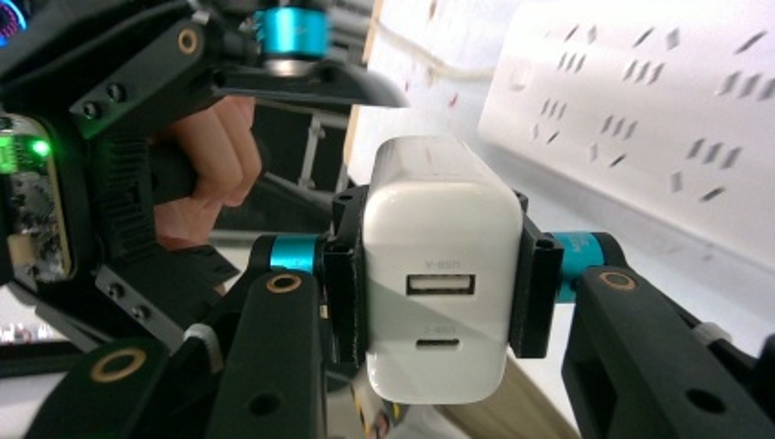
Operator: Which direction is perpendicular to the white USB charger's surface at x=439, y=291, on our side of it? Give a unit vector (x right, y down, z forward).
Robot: x=-0.02, y=0.34, z=-0.94
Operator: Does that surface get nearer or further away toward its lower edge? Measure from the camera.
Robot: Further away
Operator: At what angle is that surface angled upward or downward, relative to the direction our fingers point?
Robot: Down by 2°
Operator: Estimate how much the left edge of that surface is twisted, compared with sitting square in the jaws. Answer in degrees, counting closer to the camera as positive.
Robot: -1
